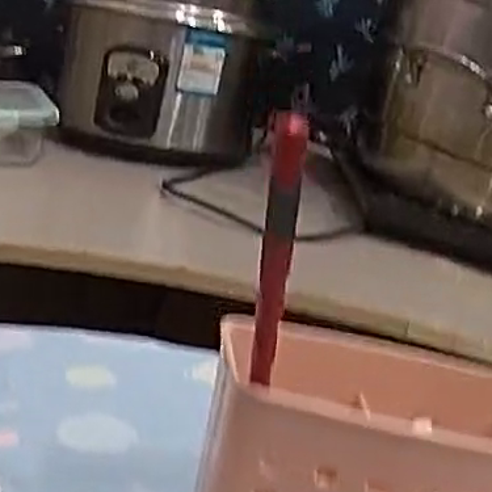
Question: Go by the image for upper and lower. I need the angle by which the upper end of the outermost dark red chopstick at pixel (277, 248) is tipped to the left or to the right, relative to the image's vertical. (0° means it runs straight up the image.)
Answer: 7 deg to the right

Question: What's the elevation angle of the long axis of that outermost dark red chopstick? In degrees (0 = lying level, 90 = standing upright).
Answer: 72 deg

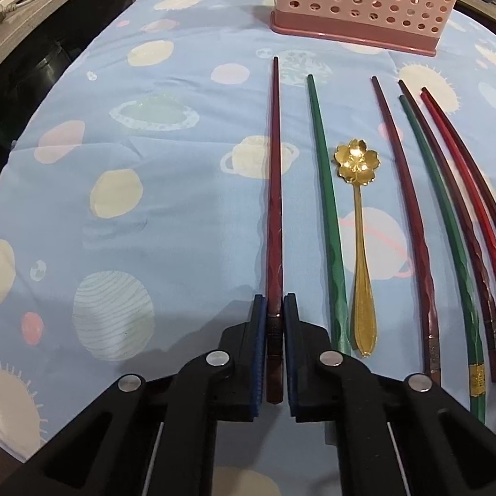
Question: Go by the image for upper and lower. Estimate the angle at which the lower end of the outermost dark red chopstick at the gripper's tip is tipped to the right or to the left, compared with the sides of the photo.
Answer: 0 deg

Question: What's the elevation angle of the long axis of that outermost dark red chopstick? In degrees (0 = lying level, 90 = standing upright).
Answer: 2 deg

